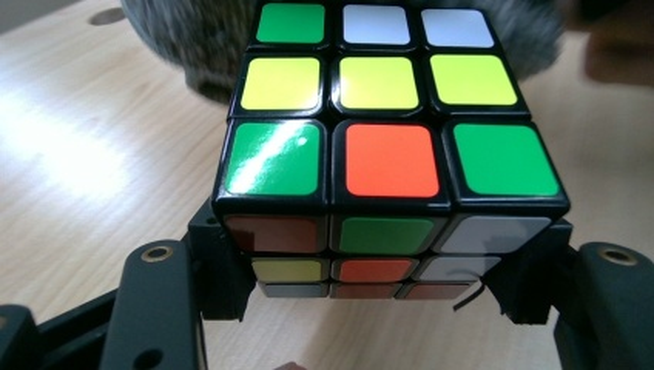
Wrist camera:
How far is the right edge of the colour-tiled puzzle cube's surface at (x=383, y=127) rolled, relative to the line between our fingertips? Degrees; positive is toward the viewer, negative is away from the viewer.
-1
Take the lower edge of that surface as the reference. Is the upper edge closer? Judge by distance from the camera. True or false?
false
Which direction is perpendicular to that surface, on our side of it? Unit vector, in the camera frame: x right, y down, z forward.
x=0.01, y=-0.45, z=-0.89
